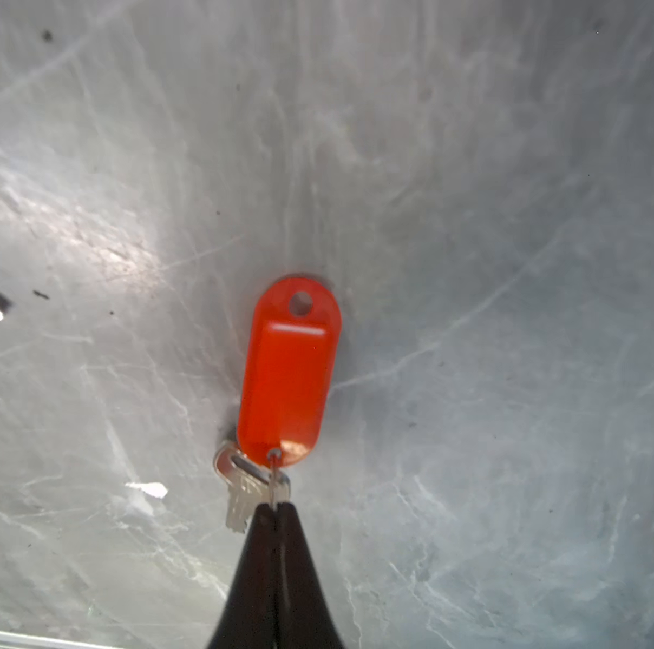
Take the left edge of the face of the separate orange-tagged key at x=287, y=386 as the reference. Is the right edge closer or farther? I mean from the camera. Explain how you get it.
Normal (right, down, forward): [0.24, 0.32, -0.92]
Result: Farther
